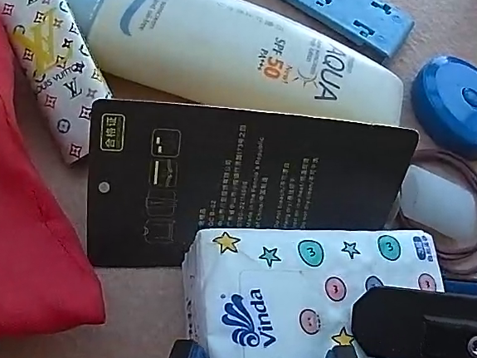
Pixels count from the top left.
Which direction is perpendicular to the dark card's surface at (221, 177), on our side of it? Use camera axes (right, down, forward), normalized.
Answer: (0.18, 0.37, -0.91)
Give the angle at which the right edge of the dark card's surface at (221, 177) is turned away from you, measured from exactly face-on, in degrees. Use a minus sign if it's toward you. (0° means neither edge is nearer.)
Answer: 9
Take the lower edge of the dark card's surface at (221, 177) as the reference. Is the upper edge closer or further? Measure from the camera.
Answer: closer
